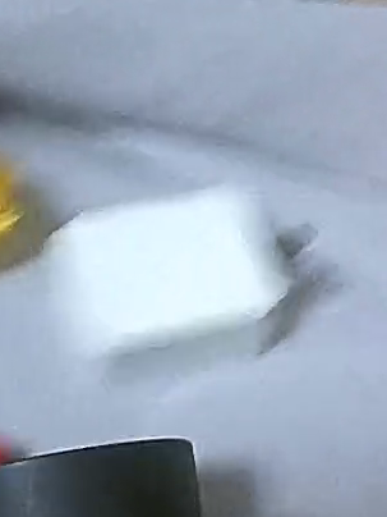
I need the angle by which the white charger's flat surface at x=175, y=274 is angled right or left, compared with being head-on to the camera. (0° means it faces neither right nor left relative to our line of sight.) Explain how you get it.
Normal (right, down, forward): [0.08, -0.53, -0.84]
Result: 4° right

